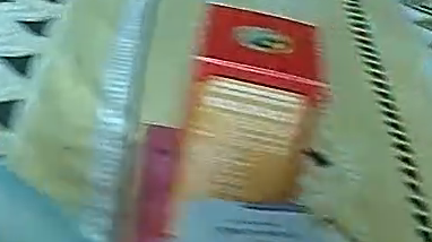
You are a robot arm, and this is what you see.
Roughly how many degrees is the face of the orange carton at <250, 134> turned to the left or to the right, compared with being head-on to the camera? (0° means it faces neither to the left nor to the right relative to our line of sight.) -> 0°
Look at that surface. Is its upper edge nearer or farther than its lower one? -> nearer
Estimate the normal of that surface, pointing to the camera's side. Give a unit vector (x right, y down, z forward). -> x=-0.03, y=0.55, z=-0.83
